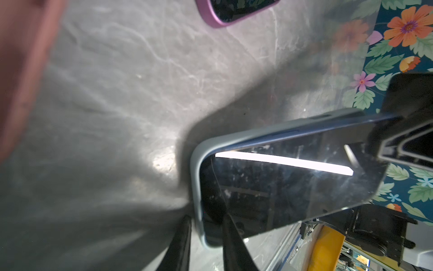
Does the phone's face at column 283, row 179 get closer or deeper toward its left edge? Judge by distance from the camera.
closer
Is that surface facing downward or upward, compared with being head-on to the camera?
down
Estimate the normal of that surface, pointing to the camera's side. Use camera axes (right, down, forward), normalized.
(0.24, 0.31, -0.92)
